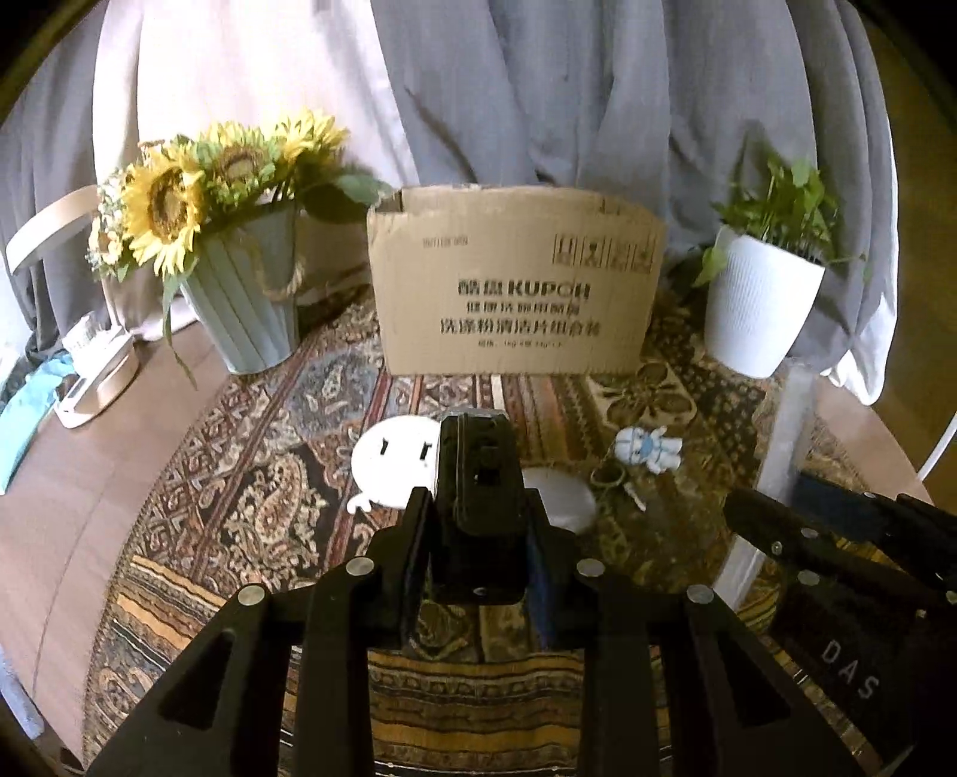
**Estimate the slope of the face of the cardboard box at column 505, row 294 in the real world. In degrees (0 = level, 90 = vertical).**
87°

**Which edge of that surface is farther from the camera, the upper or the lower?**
the lower edge

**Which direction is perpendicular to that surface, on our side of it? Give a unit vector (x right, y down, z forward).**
[0.00, 0.64, -0.77]

